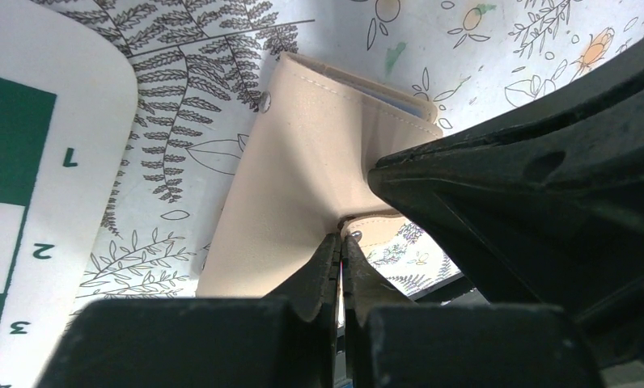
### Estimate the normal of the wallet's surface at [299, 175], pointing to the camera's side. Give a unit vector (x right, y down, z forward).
x=0.22, y=0.48, z=-0.85

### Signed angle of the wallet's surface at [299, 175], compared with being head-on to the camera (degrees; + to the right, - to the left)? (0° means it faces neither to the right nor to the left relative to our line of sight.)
11

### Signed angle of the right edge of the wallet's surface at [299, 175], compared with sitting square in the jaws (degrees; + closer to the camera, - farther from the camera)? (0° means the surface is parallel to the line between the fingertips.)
-16

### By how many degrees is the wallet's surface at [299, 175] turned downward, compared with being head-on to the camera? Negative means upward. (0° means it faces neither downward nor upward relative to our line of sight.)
26

